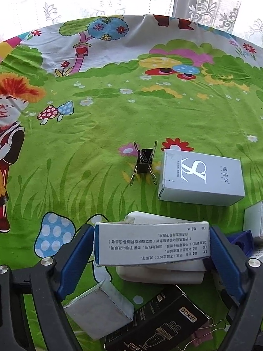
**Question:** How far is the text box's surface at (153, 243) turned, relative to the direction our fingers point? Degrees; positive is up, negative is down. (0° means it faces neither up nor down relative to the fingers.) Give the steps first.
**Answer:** Normal (right, down, forward): [0.18, -0.34, -0.92]
Fingers: [0.09, -0.24, 0.97]
Result: 35

